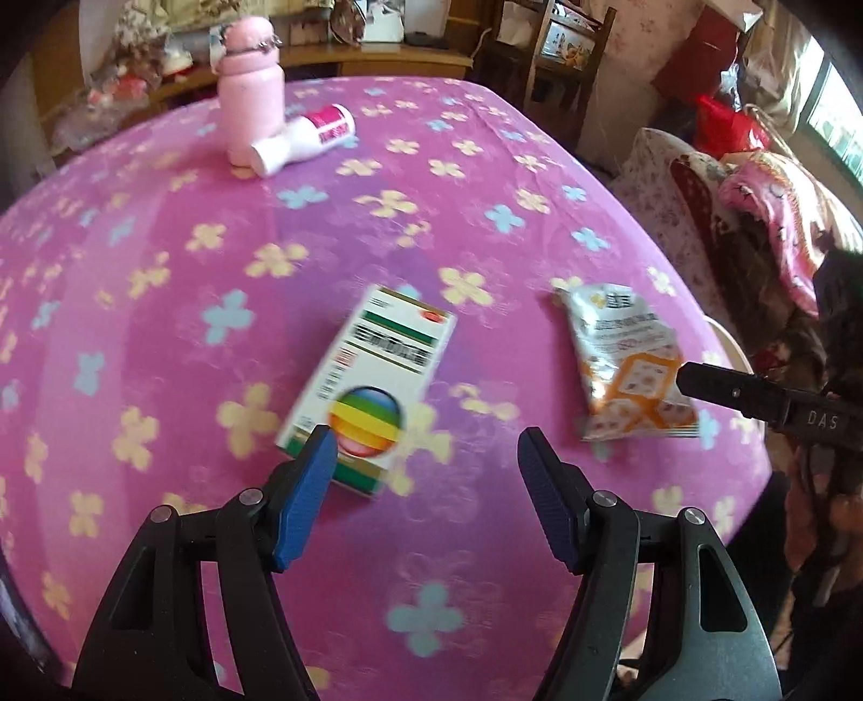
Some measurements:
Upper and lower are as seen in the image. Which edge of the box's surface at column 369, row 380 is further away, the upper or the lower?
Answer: the upper edge
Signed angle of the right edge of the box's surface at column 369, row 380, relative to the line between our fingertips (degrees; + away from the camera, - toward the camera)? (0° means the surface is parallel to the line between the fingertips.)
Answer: 8
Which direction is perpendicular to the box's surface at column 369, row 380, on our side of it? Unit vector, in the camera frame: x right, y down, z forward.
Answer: [0.16, -0.50, -0.85]
